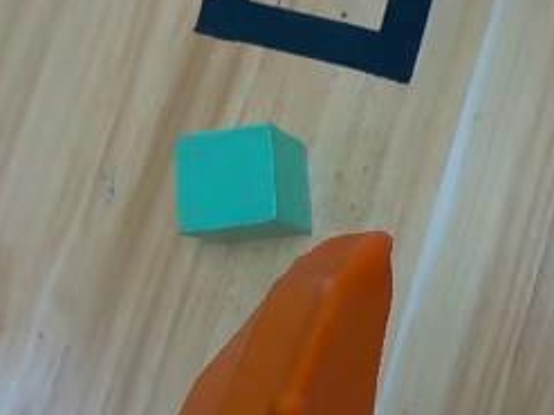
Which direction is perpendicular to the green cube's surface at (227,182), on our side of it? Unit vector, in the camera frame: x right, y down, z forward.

[-0.37, -0.14, -0.92]

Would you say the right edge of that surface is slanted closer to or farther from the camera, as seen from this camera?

Closer

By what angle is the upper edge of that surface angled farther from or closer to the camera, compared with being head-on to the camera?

10° farther

